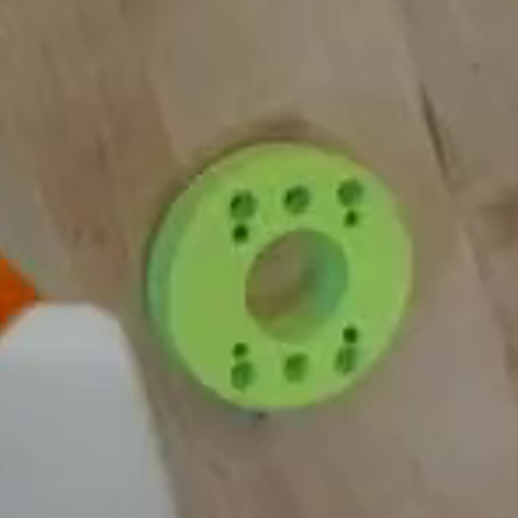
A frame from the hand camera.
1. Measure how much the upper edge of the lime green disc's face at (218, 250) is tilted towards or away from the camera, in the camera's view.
18° towards the camera
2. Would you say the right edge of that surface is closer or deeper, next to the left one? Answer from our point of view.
deeper
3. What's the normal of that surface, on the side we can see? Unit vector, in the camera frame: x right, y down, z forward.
x=0.50, y=0.27, z=-0.82
